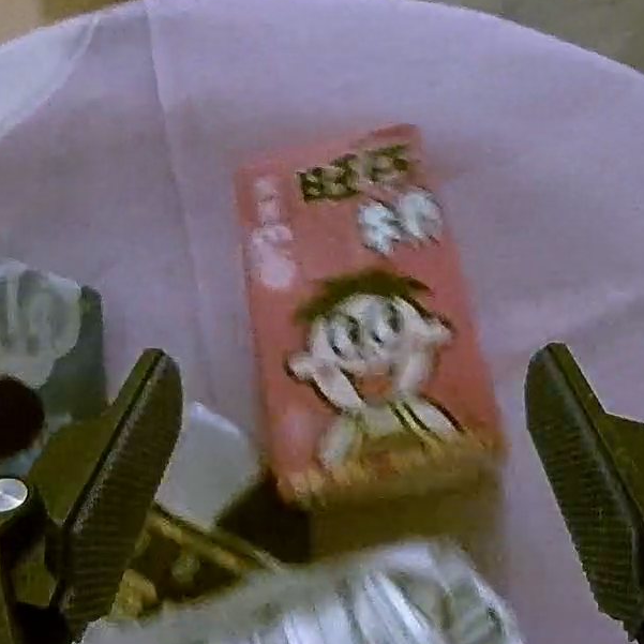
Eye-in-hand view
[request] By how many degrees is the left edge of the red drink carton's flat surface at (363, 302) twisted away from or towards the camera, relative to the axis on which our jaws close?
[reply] 10 degrees away from the camera
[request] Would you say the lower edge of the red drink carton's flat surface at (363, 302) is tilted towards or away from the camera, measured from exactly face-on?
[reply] towards the camera
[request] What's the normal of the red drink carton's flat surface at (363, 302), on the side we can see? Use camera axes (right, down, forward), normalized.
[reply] (-0.20, -0.41, -0.89)
